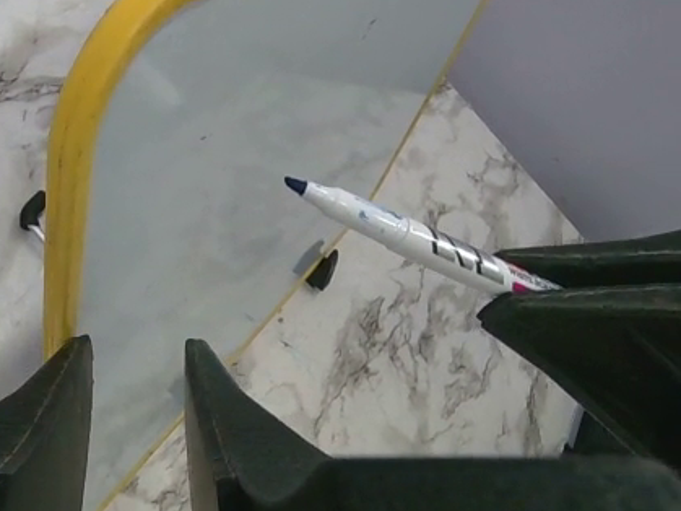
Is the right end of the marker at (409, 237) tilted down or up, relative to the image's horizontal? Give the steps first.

Ends: right (550, 303); left (284, 179)
Result: Down

